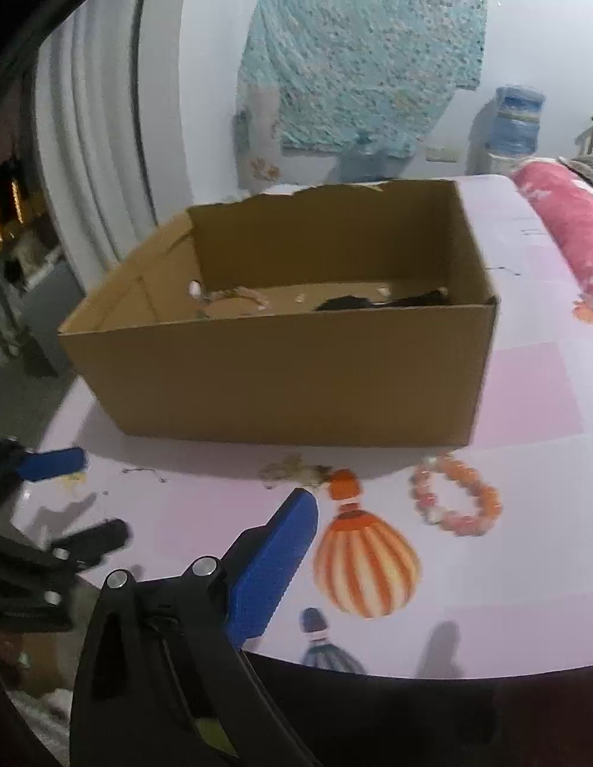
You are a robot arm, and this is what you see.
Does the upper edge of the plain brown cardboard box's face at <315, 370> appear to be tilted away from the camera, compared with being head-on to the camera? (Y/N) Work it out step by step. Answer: Normal (right, down, forward): [-0.21, 0.76, -0.62]
Result: N
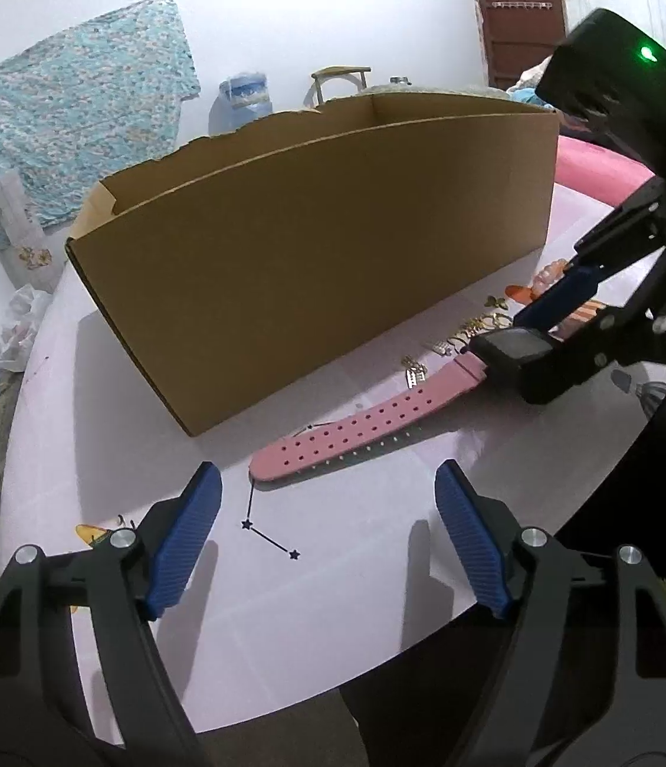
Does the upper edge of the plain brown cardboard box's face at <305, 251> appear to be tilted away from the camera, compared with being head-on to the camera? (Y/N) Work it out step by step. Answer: Normal (right, down, forward): [0.52, 0.61, -0.60]
Result: N
